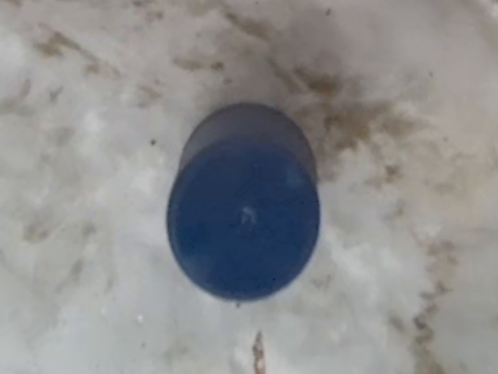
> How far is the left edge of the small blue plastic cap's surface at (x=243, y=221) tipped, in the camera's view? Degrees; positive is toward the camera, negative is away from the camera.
-2
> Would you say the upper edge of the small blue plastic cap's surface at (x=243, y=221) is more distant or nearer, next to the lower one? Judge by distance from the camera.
Nearer
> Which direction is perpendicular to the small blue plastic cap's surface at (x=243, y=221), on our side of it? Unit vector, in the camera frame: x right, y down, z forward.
[-0.03, 0.21, -0.98]
